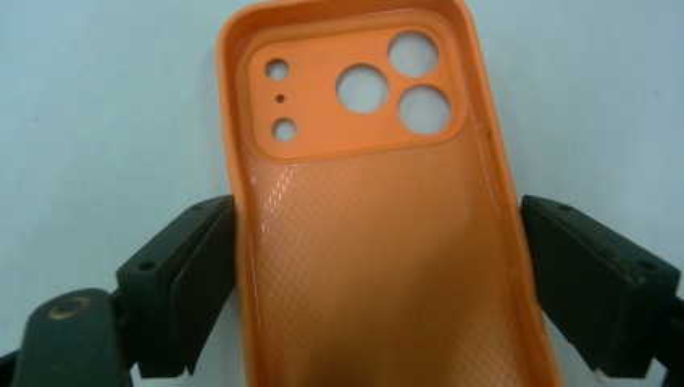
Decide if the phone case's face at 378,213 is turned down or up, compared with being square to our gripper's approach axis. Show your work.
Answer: Normal (right, down, forward): [0.02, -0.19, -0.98]
Fingers: [0.00, -0.32, 0.95]
Result: Up
